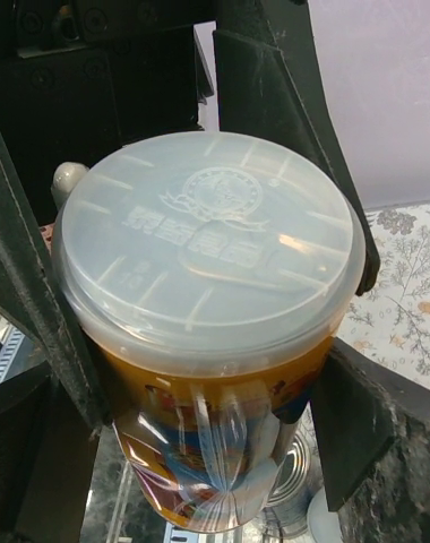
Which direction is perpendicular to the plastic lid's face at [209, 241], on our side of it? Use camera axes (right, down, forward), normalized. x=0.04, y=-0.63, z=-0.78
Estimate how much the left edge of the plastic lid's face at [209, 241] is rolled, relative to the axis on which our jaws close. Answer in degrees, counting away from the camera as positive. -2
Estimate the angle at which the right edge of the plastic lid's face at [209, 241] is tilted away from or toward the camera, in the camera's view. 2 degrees away from the camera
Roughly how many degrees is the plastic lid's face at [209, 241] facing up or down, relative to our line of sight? 43 degrees up
